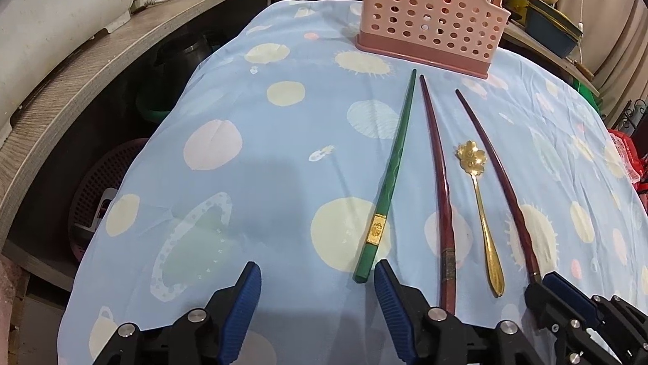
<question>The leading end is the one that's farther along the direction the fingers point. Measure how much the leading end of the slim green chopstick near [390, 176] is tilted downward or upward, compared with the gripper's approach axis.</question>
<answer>42 deg upward</answer>
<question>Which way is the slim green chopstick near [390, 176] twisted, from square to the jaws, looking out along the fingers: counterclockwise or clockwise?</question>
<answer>clockwise</answer>
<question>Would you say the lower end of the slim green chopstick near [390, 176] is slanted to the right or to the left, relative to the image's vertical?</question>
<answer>to the left</answer>
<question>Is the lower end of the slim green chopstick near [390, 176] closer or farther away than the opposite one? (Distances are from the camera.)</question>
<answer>closer</answer>
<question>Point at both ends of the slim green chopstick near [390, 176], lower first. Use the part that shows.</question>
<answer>[359, 283] and [413, 68]</answer>
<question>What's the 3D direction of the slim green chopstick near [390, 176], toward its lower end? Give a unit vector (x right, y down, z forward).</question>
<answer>[-0.35, 0.75, -0.57]</answer>
